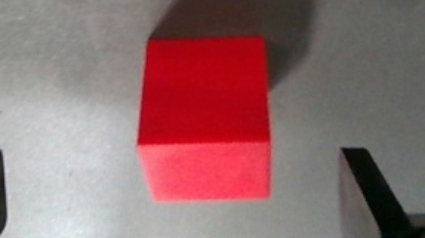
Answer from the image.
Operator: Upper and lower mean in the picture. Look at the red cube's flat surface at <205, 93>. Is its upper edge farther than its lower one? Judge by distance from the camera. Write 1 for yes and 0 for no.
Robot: 1
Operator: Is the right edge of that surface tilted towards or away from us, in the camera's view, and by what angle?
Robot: 5 degrees towards us
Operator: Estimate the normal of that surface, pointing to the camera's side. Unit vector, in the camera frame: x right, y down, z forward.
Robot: x=-0.07, y=-0.52, z=-0.85
